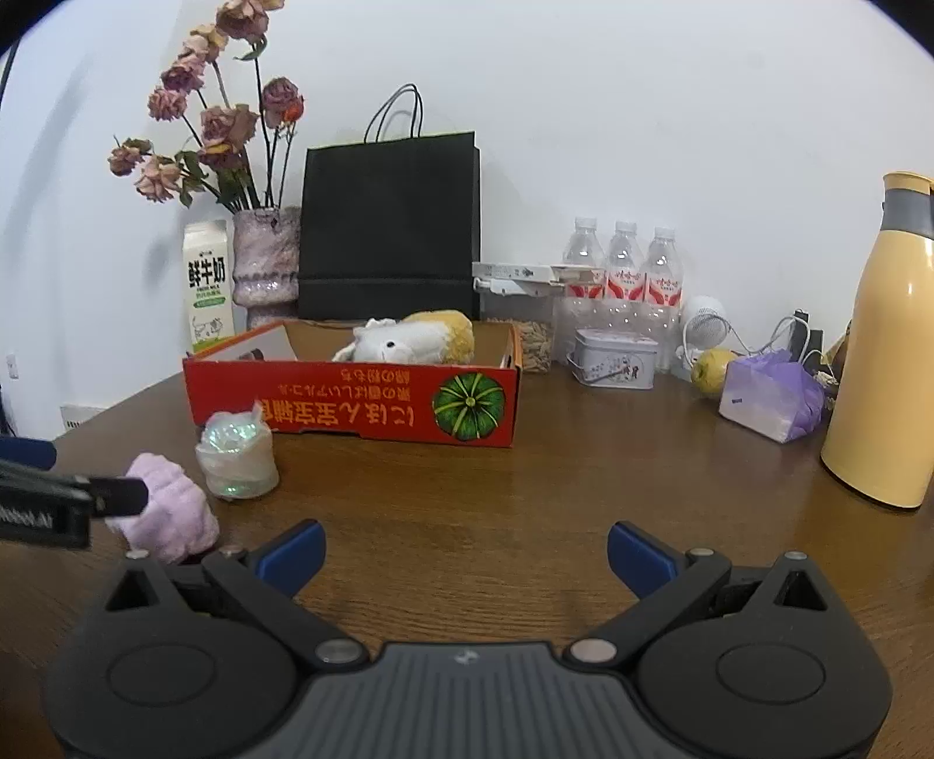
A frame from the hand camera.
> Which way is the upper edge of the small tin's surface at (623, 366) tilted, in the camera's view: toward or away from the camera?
Toward.
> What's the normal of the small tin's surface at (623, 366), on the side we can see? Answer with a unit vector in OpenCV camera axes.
x=0.02, y=0.24, z=-0.97
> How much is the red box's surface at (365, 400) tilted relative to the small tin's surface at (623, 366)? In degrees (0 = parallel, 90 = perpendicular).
8 degrees.
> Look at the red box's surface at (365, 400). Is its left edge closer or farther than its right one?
Farther.
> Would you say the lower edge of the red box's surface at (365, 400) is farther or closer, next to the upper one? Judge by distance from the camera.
Farther.
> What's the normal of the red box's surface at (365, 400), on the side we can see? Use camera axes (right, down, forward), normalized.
x=-0.08, y=0.34, z=-0.94
